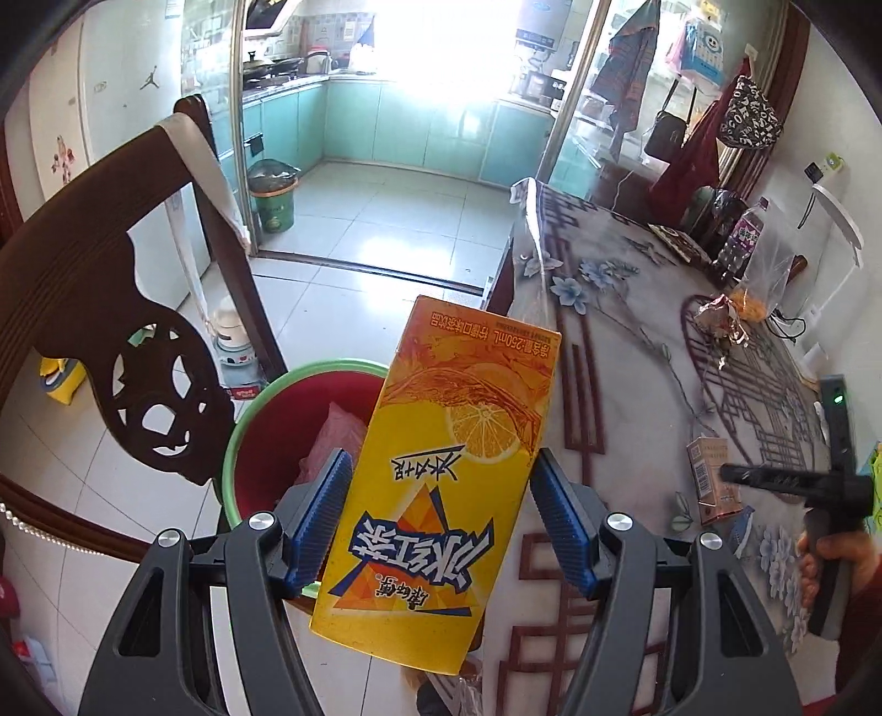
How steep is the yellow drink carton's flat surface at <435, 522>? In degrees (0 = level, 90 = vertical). 20°
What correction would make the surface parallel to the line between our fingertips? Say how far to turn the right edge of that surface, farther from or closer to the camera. turn it 1° farther from the camera
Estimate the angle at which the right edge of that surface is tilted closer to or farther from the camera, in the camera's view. 1° closer
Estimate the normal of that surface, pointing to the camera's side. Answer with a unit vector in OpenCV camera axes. x=-0.01, y=-0.37, z=-0.93
